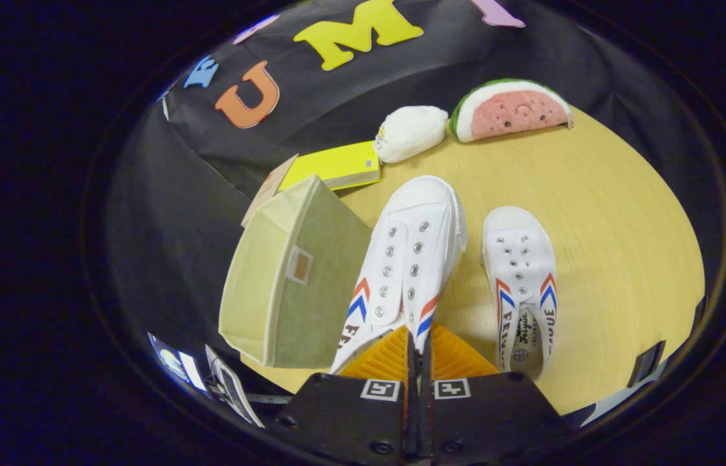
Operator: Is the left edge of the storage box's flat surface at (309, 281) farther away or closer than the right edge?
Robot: closer
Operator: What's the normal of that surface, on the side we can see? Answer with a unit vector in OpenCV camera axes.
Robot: [0.81, -0.20, -0.56]
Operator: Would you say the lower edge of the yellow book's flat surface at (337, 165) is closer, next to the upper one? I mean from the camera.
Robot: yes
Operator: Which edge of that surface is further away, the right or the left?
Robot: left
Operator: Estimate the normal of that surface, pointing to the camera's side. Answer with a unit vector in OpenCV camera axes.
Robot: [-0.26, -0.53, -0.80]
